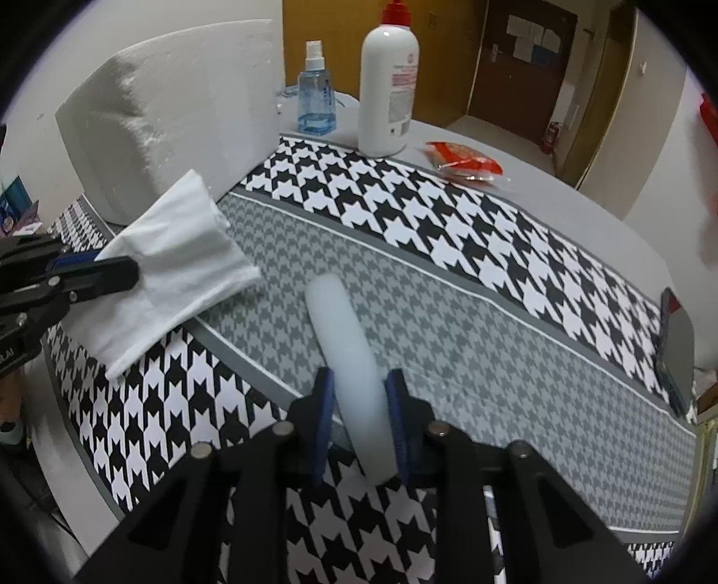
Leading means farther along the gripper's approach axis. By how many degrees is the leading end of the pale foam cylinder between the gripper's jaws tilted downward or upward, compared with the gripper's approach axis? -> 44 deg up.
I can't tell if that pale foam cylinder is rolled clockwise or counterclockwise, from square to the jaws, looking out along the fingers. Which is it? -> CCW.
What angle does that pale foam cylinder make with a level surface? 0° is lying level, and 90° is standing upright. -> 2 deg.
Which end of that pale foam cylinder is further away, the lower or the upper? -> Upper.
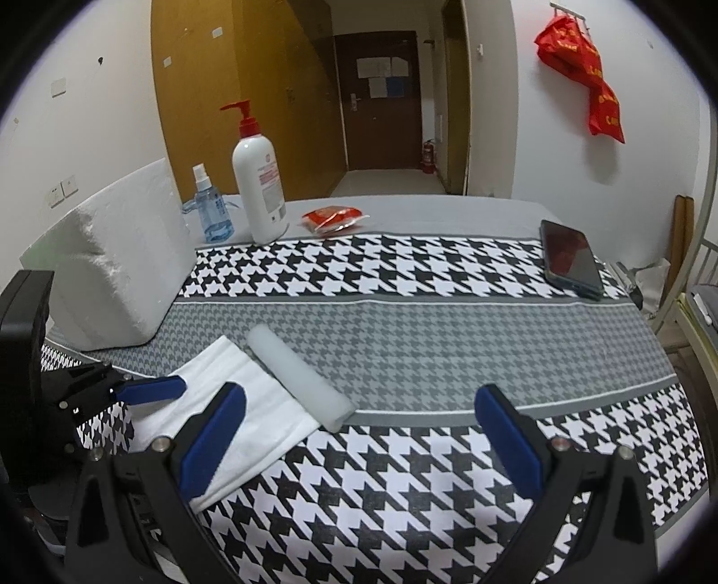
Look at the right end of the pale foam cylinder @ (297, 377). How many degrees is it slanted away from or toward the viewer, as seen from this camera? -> 37 deg toward.
